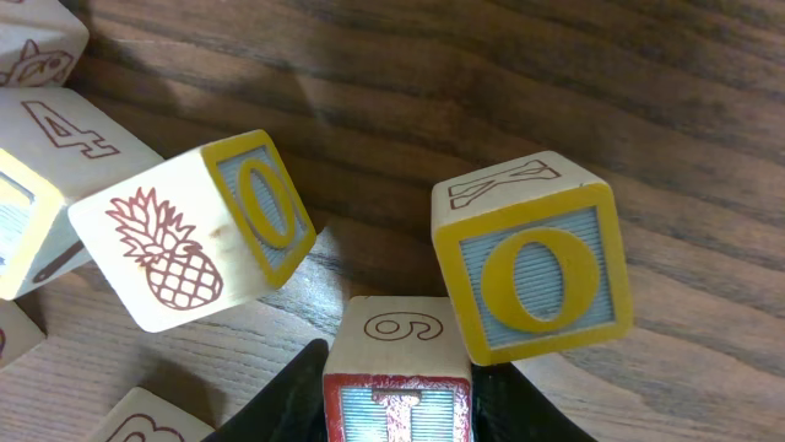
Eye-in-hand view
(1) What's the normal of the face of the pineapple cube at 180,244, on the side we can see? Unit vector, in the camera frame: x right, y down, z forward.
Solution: (-0.09, 0.33, -0.94)
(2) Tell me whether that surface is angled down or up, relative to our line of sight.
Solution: Down
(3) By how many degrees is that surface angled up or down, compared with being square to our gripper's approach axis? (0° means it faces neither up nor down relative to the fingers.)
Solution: Up by 7°
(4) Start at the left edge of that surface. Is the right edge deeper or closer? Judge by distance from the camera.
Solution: Closer
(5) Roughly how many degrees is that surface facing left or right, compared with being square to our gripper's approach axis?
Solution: Left by 4°
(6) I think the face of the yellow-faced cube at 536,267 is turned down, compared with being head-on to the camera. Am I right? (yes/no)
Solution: Yes
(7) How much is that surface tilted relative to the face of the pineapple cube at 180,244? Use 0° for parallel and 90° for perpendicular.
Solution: 3°
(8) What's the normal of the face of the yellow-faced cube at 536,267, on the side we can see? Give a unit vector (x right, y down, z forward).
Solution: (-0.10, 0.28, -0.95)
